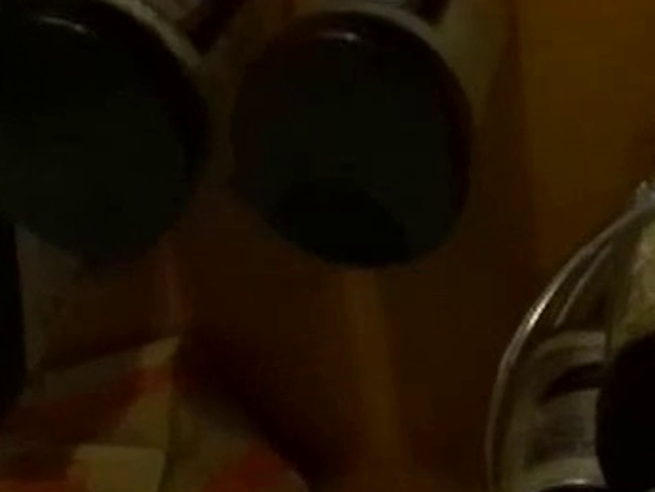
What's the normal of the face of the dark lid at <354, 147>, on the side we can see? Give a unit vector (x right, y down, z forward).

(-0.21, 0.49, -0.85)

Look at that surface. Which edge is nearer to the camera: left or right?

Right.

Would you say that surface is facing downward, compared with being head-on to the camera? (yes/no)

Yes.

